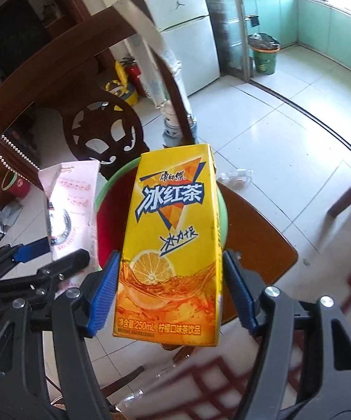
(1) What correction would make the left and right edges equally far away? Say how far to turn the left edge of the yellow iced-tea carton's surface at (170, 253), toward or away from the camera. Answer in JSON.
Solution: {"turn": "toward", "degrees": 13}
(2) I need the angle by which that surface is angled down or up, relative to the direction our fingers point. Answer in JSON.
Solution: {"direction": "up", "degrees": 44}
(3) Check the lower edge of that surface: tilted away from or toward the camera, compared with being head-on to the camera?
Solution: Toward
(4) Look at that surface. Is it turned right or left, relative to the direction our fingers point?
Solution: Left
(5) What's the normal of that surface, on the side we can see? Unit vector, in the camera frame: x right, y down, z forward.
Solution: (-0.20, -0.45, -0.87)
